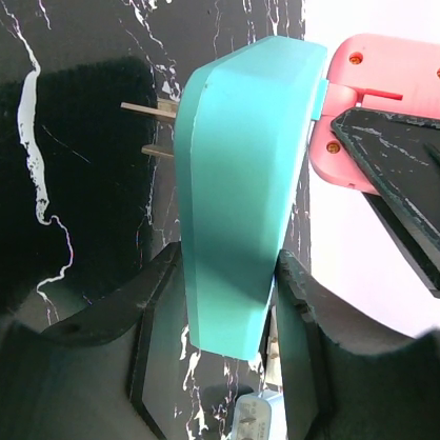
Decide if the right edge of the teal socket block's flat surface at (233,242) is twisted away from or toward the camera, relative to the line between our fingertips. toward
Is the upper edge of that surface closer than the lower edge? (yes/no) yes
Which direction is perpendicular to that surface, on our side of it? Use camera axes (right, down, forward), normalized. x=-0.20, y=0.72, z=-0.67
